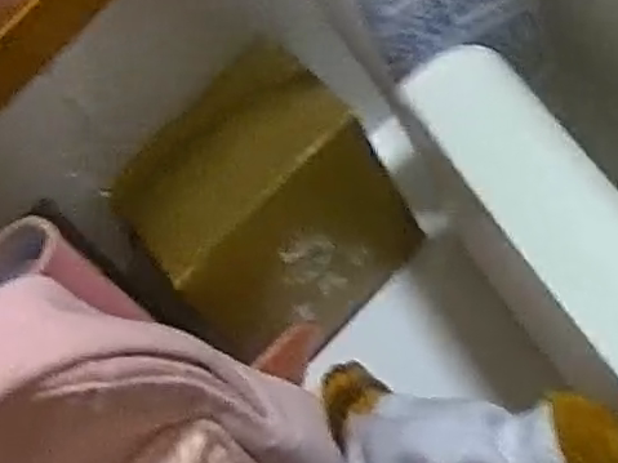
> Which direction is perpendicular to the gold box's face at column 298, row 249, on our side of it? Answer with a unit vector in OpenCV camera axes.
(0.50, 0.47, -0.73)
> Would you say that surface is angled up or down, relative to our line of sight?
Down
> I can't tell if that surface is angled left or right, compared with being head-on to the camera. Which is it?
Right
